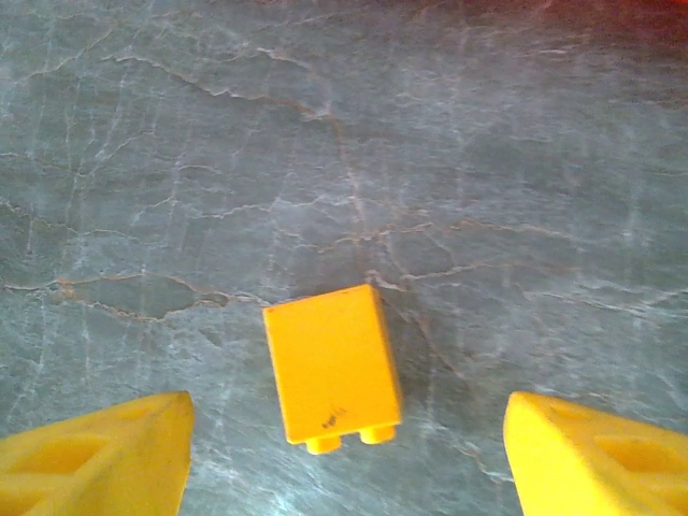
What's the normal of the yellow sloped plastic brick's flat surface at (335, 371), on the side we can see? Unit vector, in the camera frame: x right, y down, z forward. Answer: x=-0.16, y=-0.13, z=-0.98
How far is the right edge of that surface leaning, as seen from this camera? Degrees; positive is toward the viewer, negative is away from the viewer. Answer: 10
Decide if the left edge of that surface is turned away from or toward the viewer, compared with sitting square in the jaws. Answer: Away.
